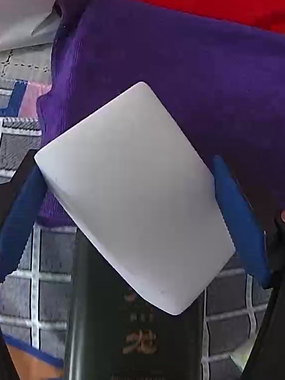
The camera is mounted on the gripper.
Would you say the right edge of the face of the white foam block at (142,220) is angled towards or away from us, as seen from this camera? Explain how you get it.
Normal (right, down, forward): x=0.24, y=0.13, z=-0.96
Result: away
